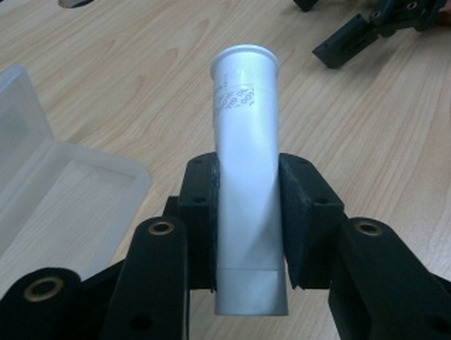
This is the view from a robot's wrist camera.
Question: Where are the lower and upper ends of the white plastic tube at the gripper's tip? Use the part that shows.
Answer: (x=251, y=314) and (x=245, y=45)

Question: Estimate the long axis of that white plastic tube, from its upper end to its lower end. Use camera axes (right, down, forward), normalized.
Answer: (0.00, 0.96, -0.29)

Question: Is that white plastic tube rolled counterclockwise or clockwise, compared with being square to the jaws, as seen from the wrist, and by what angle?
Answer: 0 degrees

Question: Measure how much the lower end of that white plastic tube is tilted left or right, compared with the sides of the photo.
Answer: 1 degree right

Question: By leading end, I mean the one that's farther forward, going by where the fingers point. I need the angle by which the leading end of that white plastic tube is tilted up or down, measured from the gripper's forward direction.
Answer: 55 degrees up

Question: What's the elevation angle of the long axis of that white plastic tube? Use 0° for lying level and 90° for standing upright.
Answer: 16 degrees

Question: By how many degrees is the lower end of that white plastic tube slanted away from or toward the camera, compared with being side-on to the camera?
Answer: 18 degrees toward

